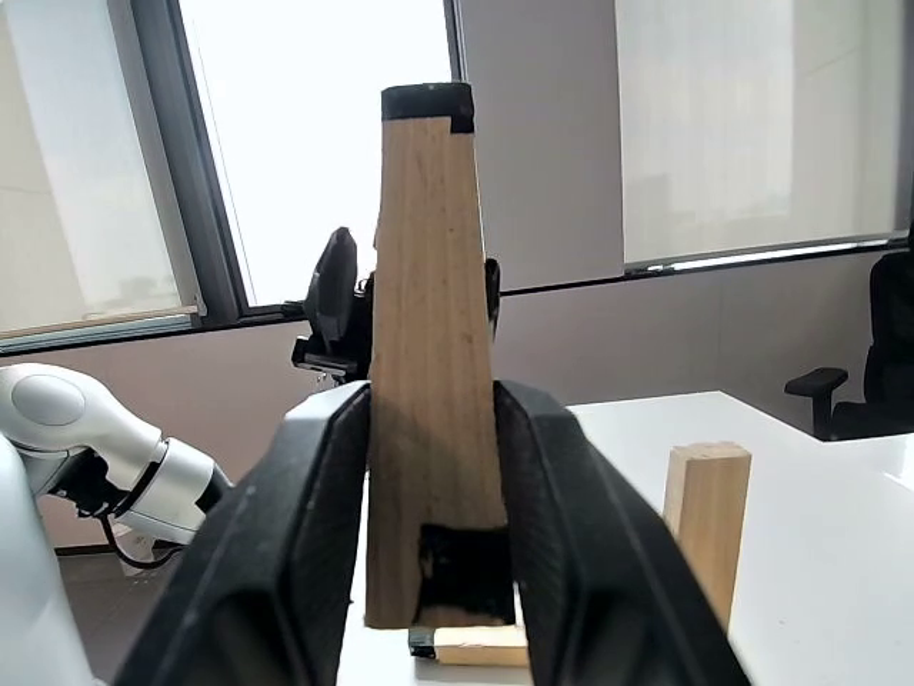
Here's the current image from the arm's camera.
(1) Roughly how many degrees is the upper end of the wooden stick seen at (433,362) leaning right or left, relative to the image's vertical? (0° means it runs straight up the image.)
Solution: 2° left
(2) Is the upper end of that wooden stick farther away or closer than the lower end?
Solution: farther away
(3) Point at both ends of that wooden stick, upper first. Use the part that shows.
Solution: (423,83) and (441,636)
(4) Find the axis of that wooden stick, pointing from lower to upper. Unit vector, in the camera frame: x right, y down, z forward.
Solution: [-0.05, -0.94, 0.35]
